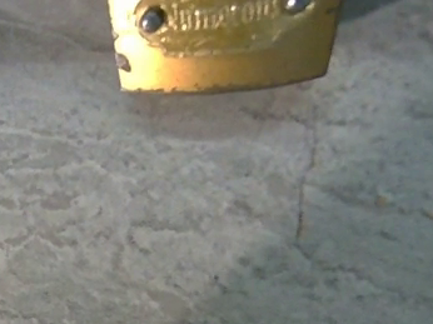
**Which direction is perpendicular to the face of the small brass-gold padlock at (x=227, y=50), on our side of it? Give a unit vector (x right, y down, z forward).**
x=0.03, y=0.64, z=-0.77

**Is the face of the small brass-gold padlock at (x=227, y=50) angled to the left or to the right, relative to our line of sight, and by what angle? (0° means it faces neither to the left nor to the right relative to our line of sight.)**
to the right by 3°

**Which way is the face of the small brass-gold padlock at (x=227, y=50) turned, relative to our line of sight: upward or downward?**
downward

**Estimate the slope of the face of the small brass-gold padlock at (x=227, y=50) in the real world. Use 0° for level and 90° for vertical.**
47°

